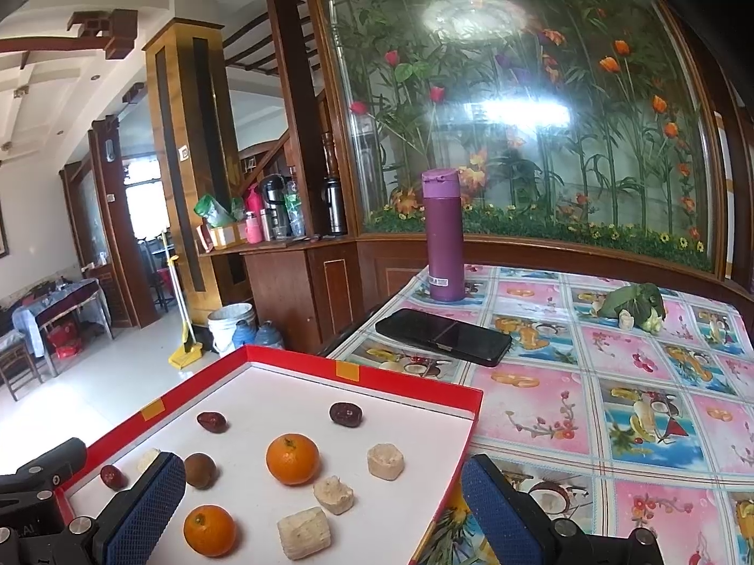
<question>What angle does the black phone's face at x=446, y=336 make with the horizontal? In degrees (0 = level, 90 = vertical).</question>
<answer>2 deg</answer>
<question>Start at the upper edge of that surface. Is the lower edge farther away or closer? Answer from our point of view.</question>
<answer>closer</answer>
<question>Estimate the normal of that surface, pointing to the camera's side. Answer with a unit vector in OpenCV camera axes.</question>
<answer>x=-0.06, y=-0.95, z=-0.31</answer>
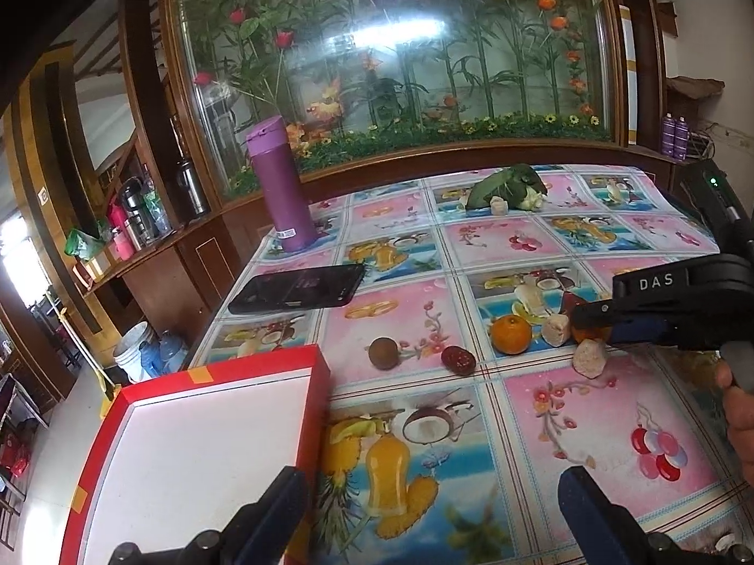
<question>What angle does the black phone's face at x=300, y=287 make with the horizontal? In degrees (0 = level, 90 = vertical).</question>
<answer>3 deg</answer>
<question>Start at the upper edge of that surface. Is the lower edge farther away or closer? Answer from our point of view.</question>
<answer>closer</answer>
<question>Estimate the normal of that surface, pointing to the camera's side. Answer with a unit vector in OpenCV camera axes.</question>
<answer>x=-0.19, y=-0.84, z=-0.51</answer>
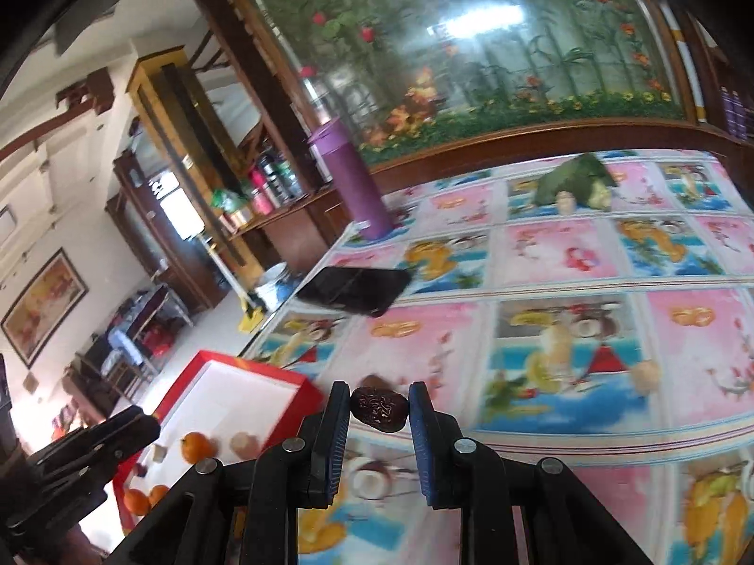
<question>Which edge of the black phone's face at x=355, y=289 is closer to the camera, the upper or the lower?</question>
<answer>the lower edge</answer>
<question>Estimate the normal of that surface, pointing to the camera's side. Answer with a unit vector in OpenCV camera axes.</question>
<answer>x=-0.38, y=-0.77, z=-0.51</answer>
